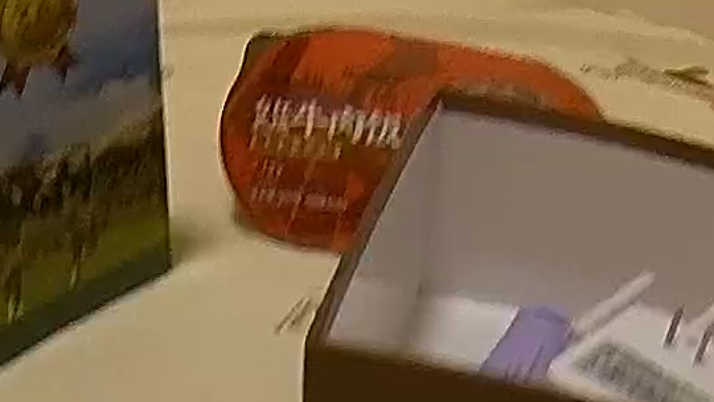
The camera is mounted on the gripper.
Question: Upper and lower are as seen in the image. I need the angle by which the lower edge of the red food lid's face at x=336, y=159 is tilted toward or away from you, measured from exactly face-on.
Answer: 1° away

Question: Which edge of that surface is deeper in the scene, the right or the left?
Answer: left

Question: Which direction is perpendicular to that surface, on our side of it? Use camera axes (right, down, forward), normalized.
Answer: x=-0.26, y=0.06, z=-0.96

